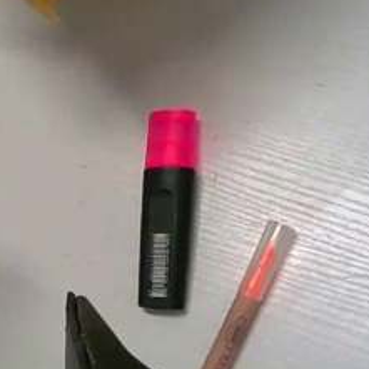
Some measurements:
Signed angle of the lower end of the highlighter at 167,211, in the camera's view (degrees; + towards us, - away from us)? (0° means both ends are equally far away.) 11
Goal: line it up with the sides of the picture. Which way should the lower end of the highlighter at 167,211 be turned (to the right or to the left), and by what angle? Turn it 5 degrees to the right.
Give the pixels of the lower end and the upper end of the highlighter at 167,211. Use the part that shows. 159,310 and 175,110
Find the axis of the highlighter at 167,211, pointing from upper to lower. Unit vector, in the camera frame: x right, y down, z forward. x=-0.07, y=0.97, z=-0.23
